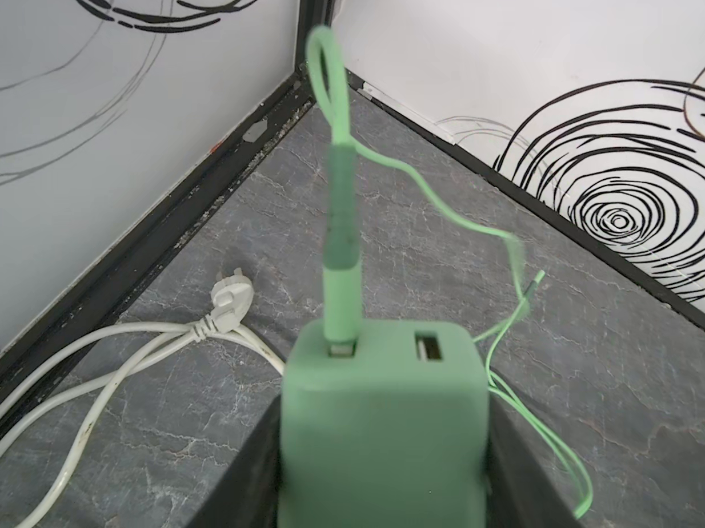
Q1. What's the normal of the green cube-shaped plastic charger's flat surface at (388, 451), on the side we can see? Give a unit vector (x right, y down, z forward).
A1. [-0.08, 0.27, -0.96]

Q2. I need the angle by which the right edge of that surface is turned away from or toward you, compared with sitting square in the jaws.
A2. 0°

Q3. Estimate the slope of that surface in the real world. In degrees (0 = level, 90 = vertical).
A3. 38°

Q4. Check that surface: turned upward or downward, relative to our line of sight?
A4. down

